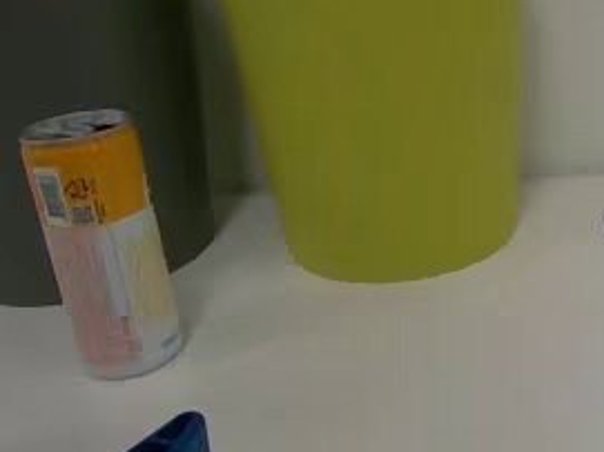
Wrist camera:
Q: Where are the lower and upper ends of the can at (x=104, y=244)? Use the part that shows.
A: (x=136, y=374) and (x=73, y=112)
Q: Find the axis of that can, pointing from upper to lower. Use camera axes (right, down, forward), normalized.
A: (0.14, 0.92, 0.36)
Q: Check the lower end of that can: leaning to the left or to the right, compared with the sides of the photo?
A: to the right
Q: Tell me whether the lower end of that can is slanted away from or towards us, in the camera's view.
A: away from us
